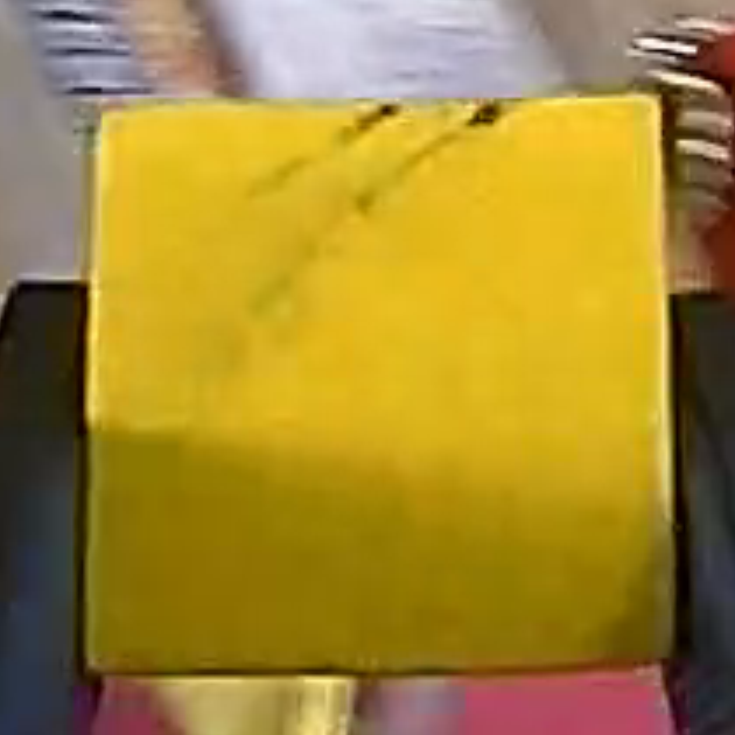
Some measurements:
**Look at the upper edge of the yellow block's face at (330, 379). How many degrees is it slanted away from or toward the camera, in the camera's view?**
Away from the camera by 3 degrees

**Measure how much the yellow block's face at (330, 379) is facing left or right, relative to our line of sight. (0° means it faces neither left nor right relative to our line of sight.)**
Left by 3 degrees

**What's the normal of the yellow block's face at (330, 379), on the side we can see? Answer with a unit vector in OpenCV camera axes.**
[-0.03, -0.05, -1.00]

